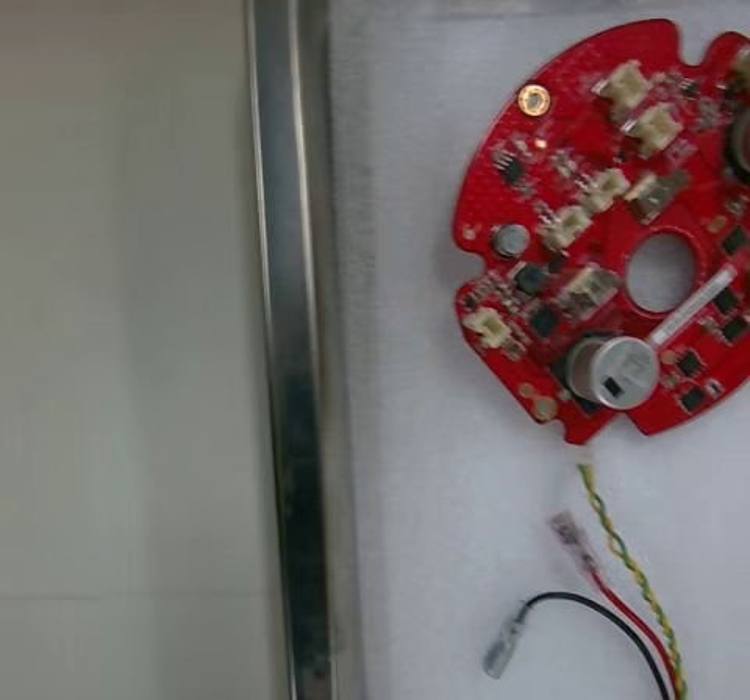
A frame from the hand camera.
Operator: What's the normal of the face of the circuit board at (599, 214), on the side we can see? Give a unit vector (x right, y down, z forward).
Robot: (0.02, -0.01, -1.00)
